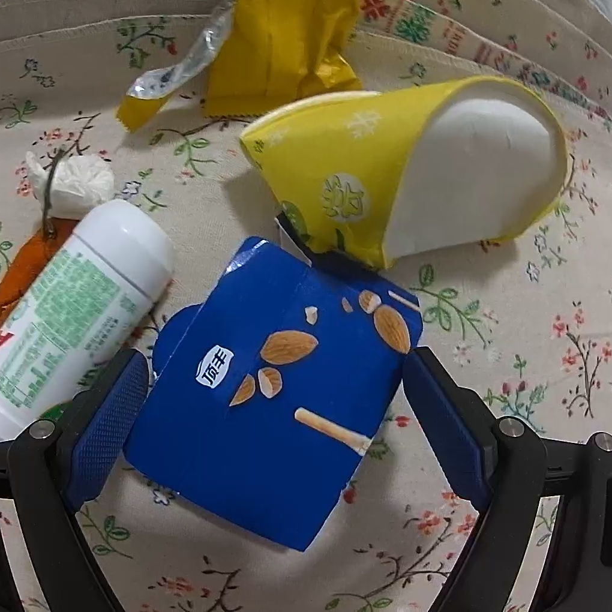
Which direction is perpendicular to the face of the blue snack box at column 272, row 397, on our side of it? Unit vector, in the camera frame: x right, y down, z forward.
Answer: x=0.15, y=-0.20, z=-0.97
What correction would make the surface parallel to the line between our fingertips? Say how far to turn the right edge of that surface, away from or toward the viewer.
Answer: turn it 4 deg toward the viewer
